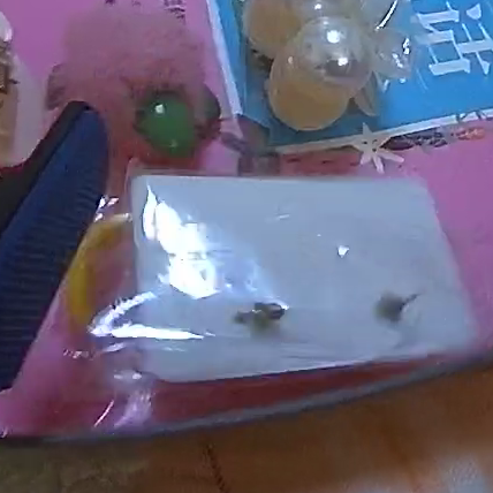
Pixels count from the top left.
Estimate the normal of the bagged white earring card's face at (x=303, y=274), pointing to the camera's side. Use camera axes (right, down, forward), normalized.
(0.06, -0.36, -0.93)
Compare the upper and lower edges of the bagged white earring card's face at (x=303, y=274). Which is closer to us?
the lower edge
